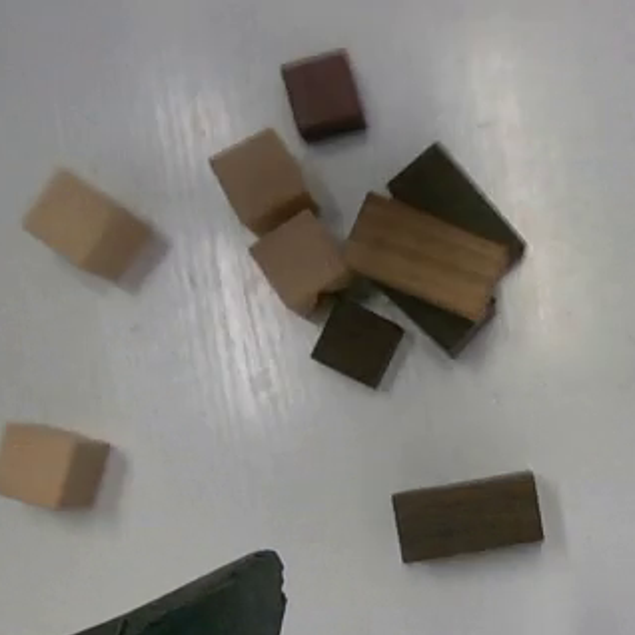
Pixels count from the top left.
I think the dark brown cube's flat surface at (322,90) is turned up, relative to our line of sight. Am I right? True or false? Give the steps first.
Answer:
Normal (right, down, forward): x=-0.19, y=-0.20, z=-0.96
Result: True
